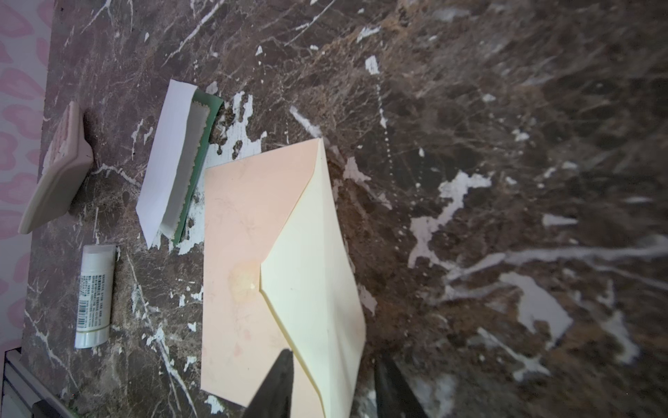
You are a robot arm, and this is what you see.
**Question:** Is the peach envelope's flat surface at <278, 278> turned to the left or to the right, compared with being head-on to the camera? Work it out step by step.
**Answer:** Normal (right, down, forward): (-0.46, -0.08, -0.89)
Result: left

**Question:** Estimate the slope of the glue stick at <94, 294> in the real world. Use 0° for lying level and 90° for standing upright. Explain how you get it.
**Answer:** Ends: upper <98, 244>; lower <89, 347>
Axis, lower to upper (right, down, forward): (0.04, -1.00, 0.06)
Up: (-0.46, -0.07, -0.89)
Result: 0°

